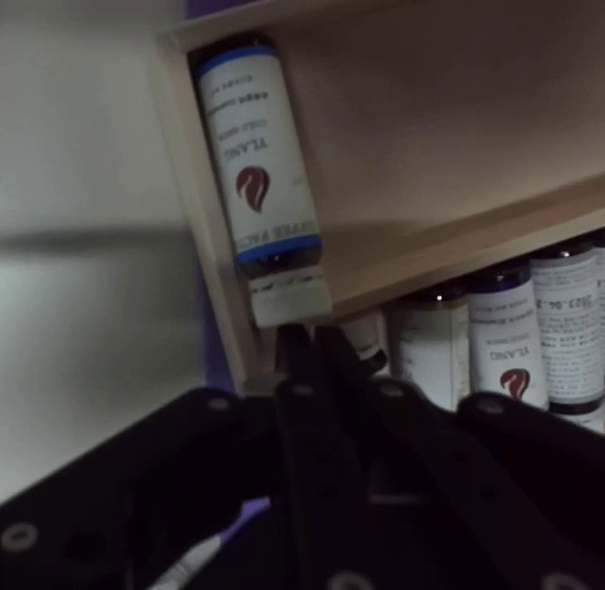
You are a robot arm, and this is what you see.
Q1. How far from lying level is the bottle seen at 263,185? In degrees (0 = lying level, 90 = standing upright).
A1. 14 deg

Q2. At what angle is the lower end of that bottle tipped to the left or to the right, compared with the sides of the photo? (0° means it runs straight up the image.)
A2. 15 deg to the right

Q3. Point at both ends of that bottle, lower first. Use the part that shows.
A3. 299,321 and 225,39

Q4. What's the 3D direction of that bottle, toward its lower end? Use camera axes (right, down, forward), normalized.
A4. (0.25, 0.97, 0.07)

